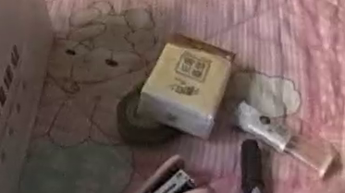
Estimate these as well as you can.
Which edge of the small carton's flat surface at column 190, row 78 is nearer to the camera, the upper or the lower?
Lower.
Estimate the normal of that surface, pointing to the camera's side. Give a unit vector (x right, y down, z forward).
x=0.17, y=-0.71, z=-0.68
